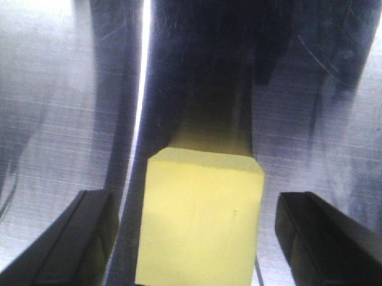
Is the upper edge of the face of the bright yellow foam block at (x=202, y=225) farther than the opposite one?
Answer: no
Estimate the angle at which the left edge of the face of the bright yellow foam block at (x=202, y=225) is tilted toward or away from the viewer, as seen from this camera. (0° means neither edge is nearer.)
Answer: 2 degrees away
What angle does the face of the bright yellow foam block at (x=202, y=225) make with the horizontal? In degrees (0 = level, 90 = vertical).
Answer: 2 degrees
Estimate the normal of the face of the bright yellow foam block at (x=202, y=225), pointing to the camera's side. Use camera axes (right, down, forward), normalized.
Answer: [-0.07, 0.09, -0.99]
